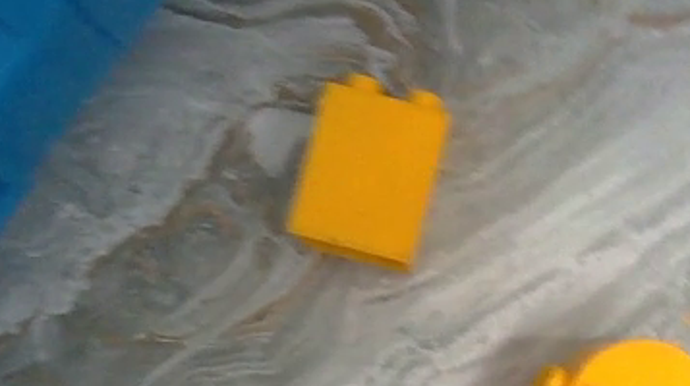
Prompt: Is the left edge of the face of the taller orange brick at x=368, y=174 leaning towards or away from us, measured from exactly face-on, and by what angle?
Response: Away by 5 degrees.

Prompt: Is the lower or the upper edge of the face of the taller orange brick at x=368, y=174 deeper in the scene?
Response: Upper.

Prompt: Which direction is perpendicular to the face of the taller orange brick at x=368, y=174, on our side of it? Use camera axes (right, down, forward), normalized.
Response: x=-0.12, y=-0.19, z=-0.97

